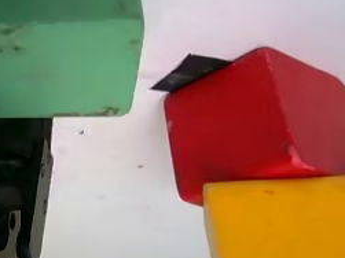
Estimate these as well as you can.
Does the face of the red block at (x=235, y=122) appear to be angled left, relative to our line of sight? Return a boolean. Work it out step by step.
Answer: Normal (right, down, forward): (-0.67, -0.28, -0.69)
Result: true
